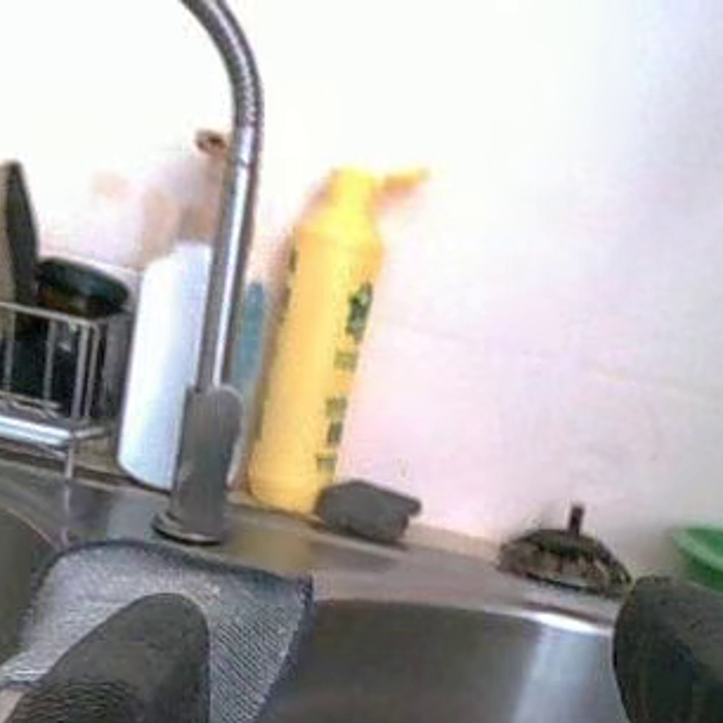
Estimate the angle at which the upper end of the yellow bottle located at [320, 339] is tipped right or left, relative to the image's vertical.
13 degrees right
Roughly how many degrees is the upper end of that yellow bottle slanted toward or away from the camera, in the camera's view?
2 degrees away from the camera
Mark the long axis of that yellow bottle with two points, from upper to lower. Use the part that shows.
[361, 158] and [282, 507]
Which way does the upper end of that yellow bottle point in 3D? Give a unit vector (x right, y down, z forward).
(0.23, -0.97, 0.02)
